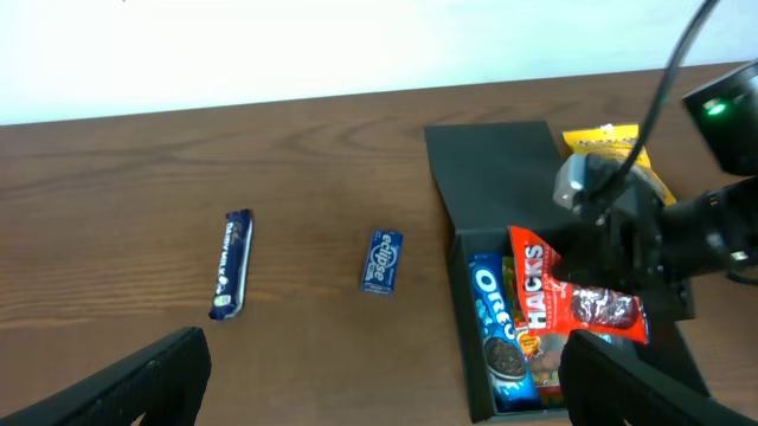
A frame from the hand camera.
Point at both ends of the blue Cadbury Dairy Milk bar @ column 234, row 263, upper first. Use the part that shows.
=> column 241, row 209 and column 226, row 320
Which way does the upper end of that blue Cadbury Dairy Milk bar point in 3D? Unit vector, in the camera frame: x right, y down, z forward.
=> x=-0.08, y=-0.83, z=0.55
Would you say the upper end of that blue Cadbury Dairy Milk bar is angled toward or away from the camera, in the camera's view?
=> away
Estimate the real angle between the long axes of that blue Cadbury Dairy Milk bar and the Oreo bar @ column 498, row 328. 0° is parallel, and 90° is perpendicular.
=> 7°
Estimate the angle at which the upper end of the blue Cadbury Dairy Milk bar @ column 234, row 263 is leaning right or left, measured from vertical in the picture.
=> 8° right
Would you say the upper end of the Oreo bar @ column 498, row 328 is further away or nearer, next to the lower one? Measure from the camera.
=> further away
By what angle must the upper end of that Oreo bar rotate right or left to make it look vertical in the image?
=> turn it 12° right
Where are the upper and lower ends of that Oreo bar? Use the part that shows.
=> column 481, row 254 and column 516, row 410
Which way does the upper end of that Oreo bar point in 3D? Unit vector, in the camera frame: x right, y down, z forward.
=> x=-0.02, y=-0.78, z=0.63
